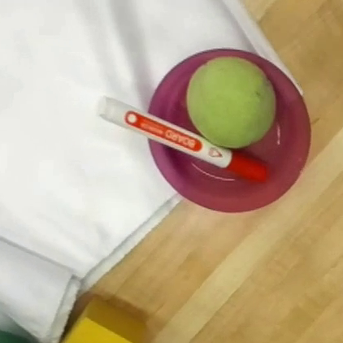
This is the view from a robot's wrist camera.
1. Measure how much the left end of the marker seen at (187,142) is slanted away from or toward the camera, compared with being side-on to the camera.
Toward the camera by 27 degrees.
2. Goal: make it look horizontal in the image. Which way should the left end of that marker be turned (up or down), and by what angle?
Turn it down by 23 degrees.
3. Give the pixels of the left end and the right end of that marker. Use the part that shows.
(98,104) and (267,177)
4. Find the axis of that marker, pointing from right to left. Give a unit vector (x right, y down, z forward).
(-0.84, -0.31, -0.45)
